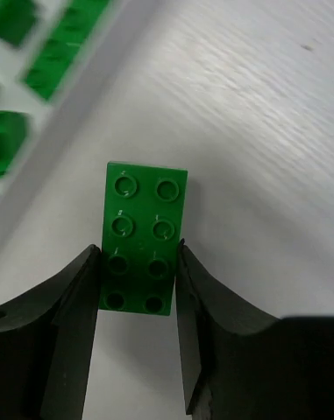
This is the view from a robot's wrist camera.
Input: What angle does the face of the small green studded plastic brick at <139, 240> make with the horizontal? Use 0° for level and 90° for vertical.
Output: 10 degrees
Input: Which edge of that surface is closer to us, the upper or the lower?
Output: the upper edge
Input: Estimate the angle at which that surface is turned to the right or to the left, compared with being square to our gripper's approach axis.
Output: to the left by 1 degree
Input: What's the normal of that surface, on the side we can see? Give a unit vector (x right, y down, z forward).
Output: [0.02, 0.13, -0.99]
